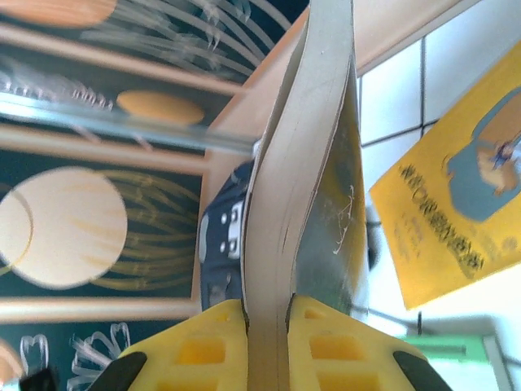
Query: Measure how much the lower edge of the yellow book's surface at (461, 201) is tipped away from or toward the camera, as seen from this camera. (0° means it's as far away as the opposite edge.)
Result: 10 degrees toward the camera.
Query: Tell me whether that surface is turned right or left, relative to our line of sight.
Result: Left.
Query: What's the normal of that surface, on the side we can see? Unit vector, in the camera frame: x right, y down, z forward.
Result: (-0.92, -0.15, -0.37)
